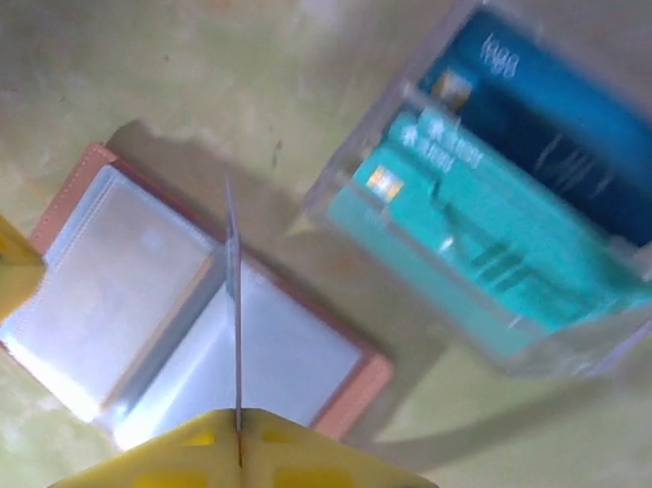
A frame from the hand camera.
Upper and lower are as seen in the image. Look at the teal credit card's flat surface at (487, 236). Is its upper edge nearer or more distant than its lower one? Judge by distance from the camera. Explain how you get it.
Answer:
Normal (right, down, forward): [-0.48, 0.55, -0.69]
Result: Nearer
